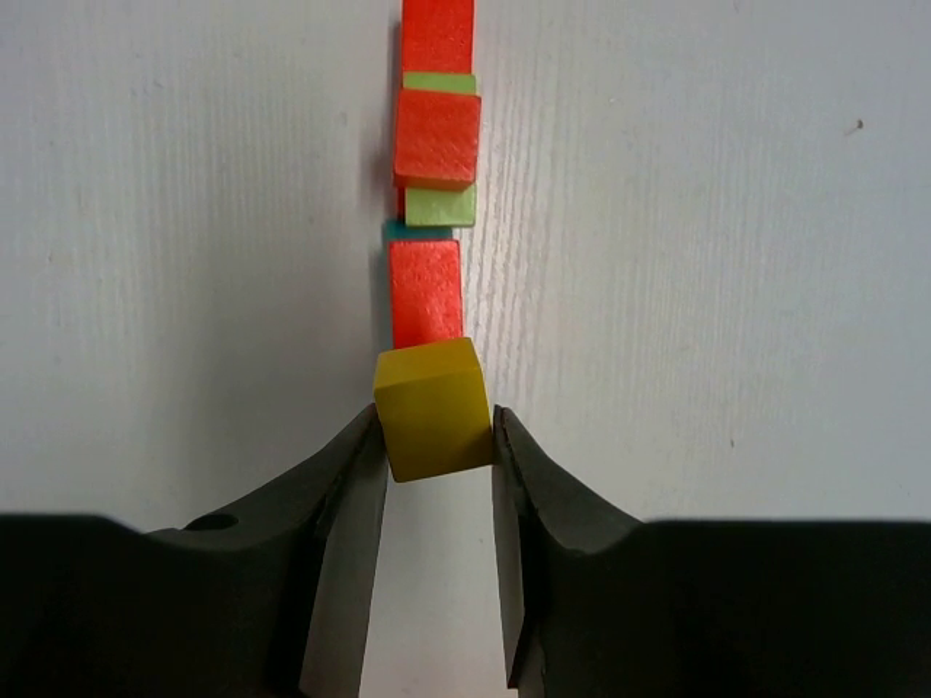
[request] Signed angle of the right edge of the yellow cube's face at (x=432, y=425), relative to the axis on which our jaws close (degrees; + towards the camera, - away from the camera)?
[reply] -4
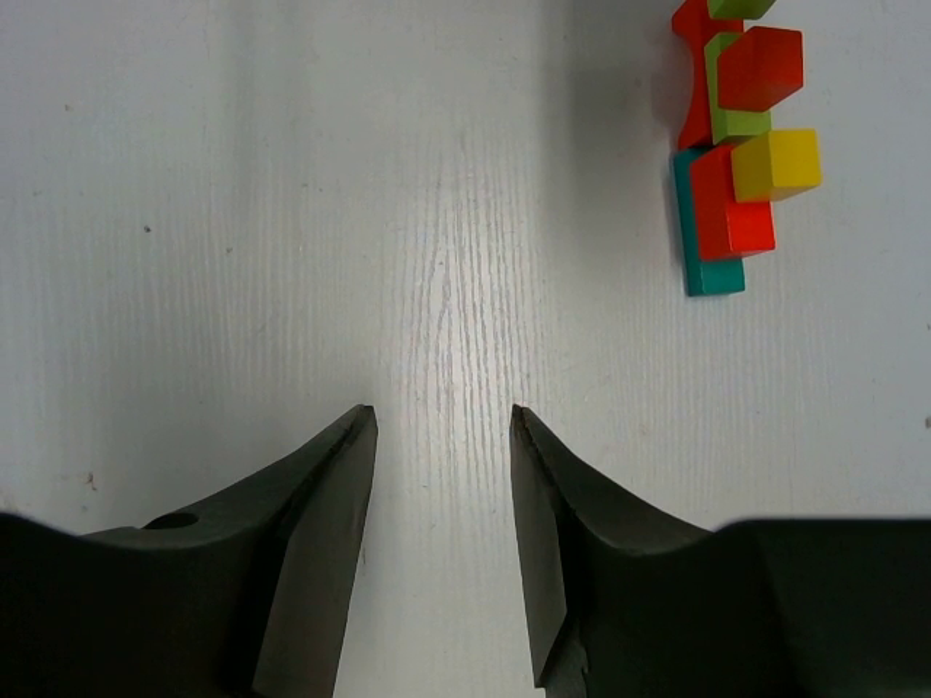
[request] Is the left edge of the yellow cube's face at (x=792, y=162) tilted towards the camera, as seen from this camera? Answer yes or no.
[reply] yes
